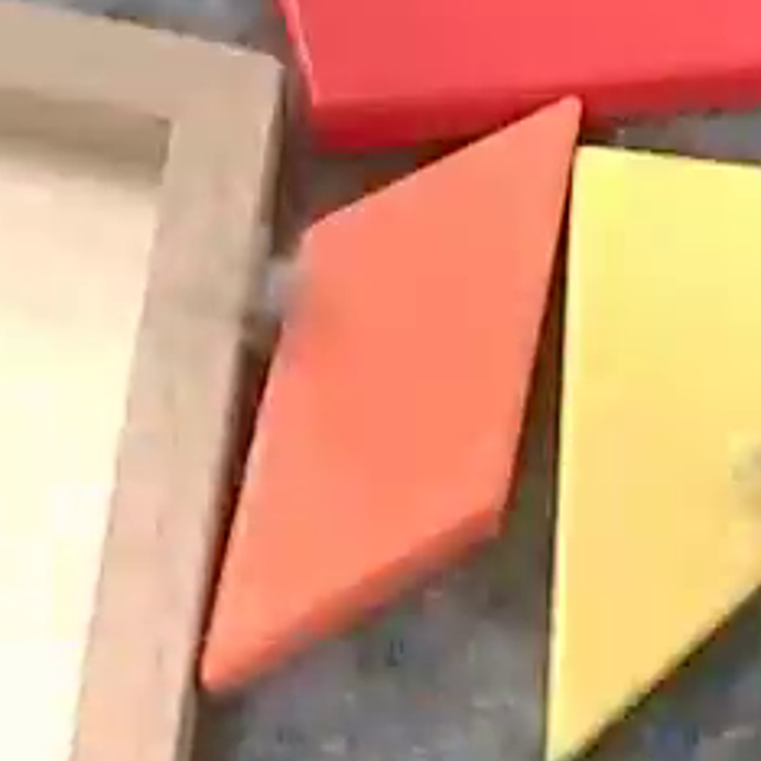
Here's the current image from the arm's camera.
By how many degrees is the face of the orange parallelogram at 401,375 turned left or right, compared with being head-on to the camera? right by 2°
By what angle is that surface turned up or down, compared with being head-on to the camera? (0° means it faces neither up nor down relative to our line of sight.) up by 27°
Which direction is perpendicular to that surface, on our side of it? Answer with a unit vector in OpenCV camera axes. x=0.01, y=-0.45, z=-0.90
